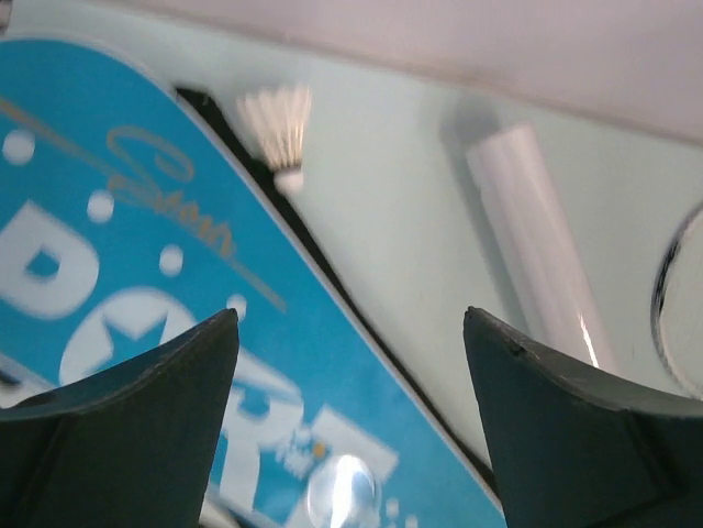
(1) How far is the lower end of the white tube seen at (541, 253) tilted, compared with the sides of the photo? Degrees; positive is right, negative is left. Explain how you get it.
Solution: Ends: lower (588, 379); upper (496, 134)
Result: 21
